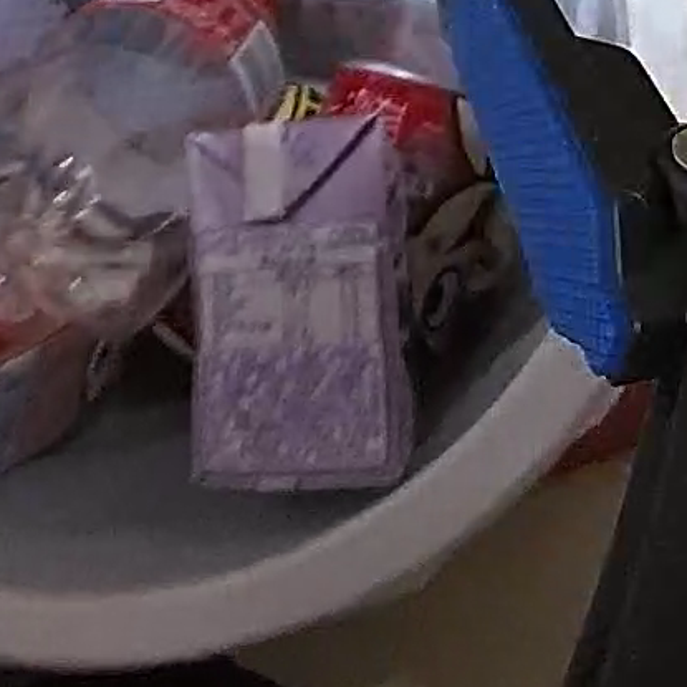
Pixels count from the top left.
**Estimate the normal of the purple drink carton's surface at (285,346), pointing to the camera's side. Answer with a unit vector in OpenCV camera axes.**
(-0.17, 0.05, -0.98)

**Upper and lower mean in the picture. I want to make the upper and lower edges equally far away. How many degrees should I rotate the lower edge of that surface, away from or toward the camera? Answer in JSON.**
{"turn": "toward", "degrees": 3}

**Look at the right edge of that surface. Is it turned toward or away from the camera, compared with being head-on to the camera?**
Toward.

